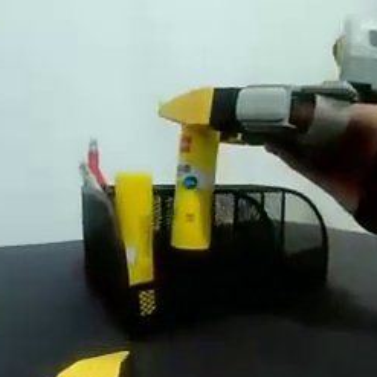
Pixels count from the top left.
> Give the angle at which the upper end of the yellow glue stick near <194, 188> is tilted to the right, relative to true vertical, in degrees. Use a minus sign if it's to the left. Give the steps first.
Ends: upper <201, 126>; lower <190, 250>
Axis, lower to upper (right, down, forward): x=0.09, y=-1.00, z=-0.02
Up: x=0.02, y=-1.00, z=-0.04
Result: 4
